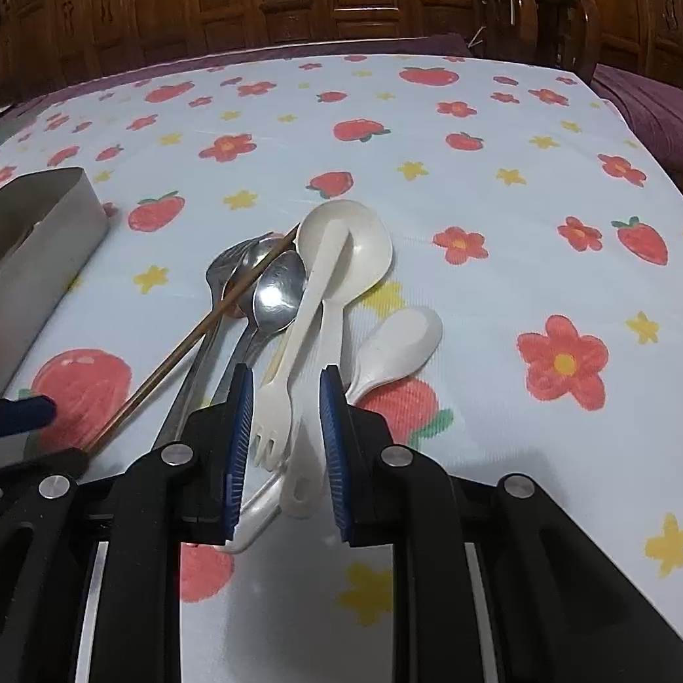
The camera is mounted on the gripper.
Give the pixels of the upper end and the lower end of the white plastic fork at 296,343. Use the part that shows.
338,220 and 252,465

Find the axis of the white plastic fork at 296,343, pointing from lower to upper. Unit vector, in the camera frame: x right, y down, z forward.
(0.26, -0.88, 0.39)

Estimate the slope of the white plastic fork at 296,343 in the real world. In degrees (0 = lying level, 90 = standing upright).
10°.

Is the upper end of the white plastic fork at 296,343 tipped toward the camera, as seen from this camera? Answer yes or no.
No.

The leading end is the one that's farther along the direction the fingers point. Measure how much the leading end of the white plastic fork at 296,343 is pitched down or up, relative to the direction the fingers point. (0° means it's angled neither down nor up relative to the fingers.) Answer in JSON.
{"direction": "up", "degrees": 45}

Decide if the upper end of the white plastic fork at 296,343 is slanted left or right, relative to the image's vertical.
Right.

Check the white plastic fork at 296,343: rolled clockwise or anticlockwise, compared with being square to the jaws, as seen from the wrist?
Clockwise.

